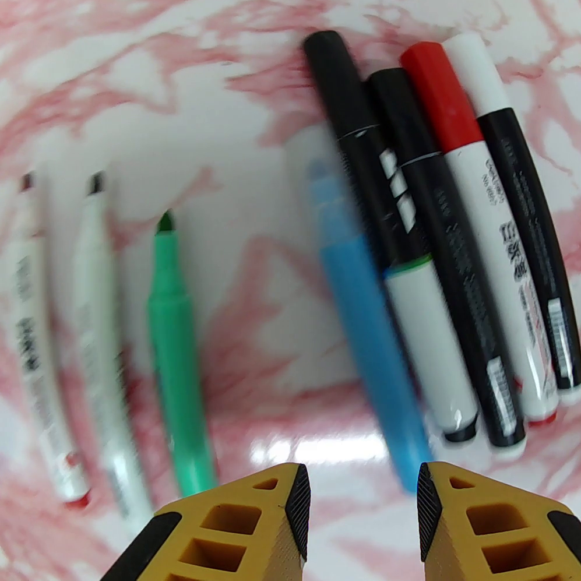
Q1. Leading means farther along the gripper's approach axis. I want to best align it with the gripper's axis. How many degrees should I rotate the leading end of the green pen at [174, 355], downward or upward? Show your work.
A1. Ends: upper [166, 211]; lower [201, 494]
Axis, lower to upper (right, down, forward): [-0.05, -1.00, -0.06]
Fingers: [0.12, -0.47, 0.88]
Result: turn it 66 degrees down

